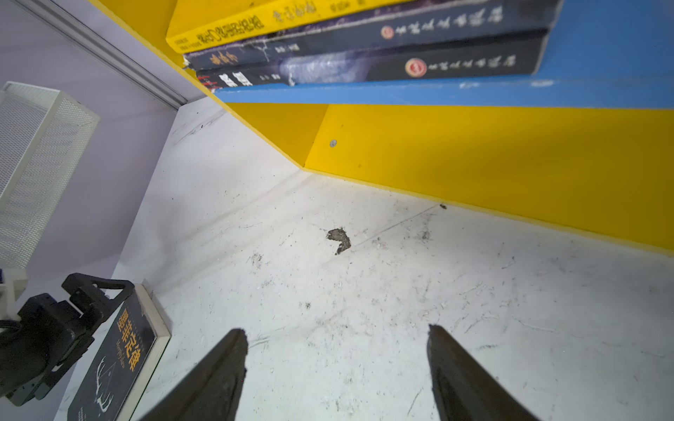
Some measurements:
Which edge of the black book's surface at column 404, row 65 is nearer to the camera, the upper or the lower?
upper
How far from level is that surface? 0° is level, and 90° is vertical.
82°
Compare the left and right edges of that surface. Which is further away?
left
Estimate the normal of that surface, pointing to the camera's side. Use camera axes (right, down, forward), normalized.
(-0.43, 0.87, -0.26)
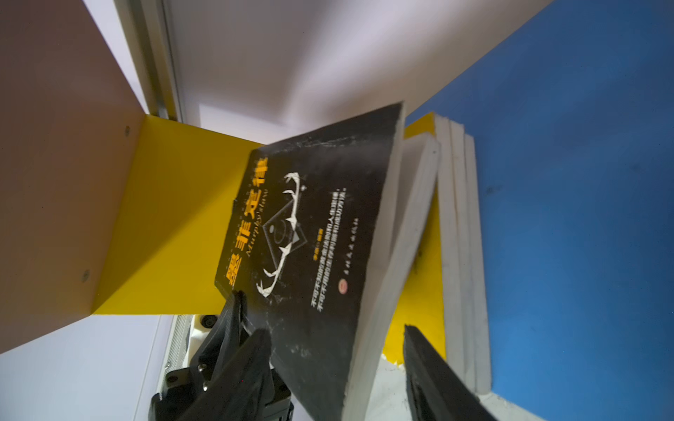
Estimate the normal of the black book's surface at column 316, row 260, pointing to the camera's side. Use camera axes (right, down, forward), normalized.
(-0.73, -0.21, -0.65)
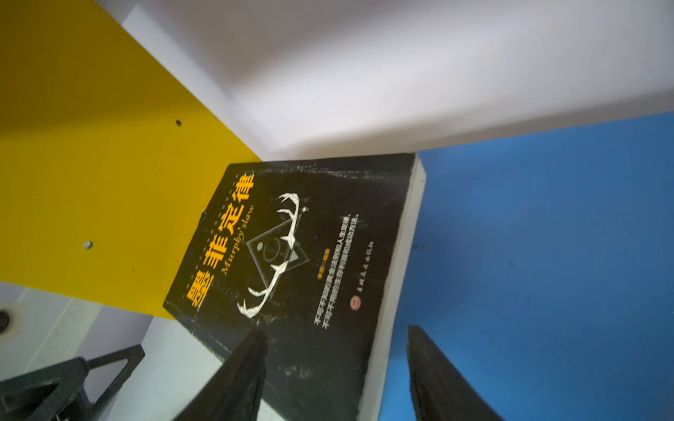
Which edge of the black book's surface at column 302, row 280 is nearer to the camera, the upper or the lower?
lower
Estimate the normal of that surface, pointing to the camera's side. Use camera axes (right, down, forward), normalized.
(-0.52, -0.42, -0.74)
